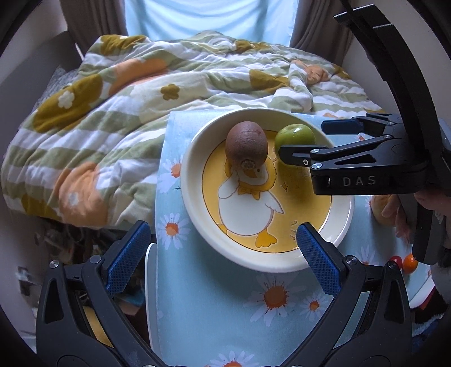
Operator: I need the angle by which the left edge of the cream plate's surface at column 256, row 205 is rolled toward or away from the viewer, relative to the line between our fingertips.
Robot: toward by 2 degrees
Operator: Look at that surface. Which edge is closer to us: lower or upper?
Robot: lower
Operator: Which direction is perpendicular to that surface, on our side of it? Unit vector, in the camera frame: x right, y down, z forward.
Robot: (0.06, -0.45, -0.89)
